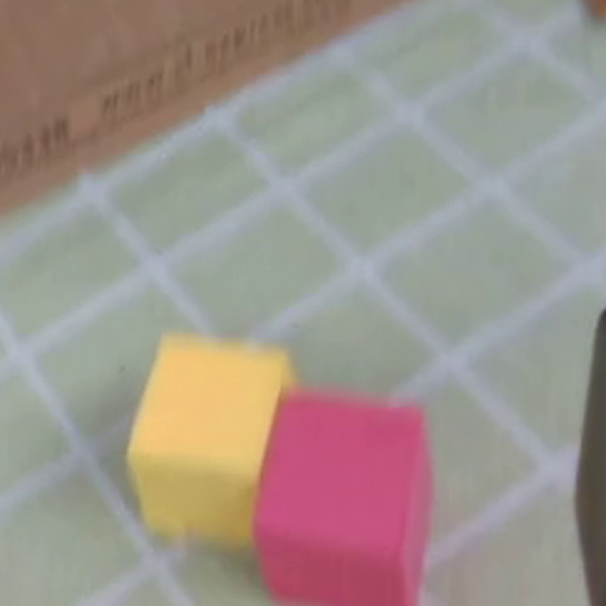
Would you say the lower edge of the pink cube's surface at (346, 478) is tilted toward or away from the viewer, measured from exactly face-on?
toward
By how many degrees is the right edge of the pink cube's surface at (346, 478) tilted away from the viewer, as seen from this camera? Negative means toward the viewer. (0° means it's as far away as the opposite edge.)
-7
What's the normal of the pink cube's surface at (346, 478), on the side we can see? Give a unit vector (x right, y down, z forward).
(-0.13, -0.57, -0.81)
